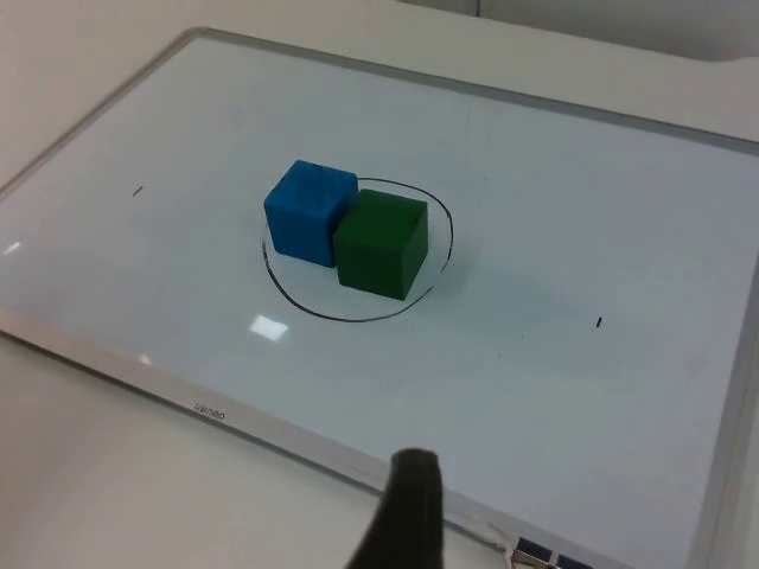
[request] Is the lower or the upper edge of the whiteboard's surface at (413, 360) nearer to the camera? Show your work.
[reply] Normal (right, down, forward): [-0.07, -0.68, -0.73]
Result: Lower.
